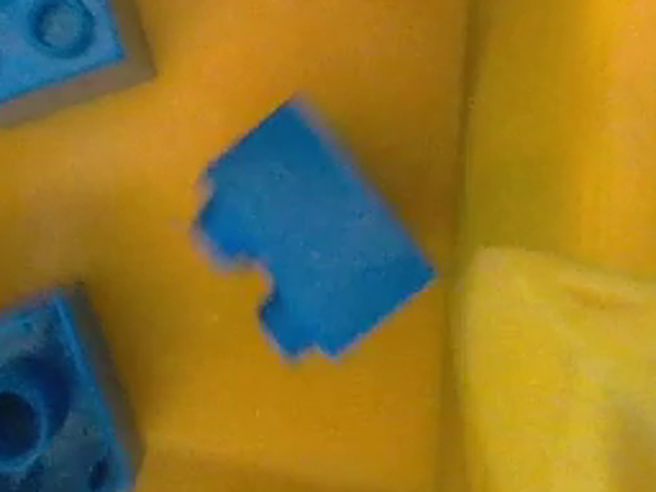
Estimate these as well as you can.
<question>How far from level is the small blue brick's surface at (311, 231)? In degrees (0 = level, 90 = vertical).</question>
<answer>1 degree</answer>
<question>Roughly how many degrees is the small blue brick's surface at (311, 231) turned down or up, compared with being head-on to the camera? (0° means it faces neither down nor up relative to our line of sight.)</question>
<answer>down by 5 degrees</answer>
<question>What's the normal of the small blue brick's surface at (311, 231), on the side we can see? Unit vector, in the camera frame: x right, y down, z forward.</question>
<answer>[0.01, 0.10, -0.99]</answer>
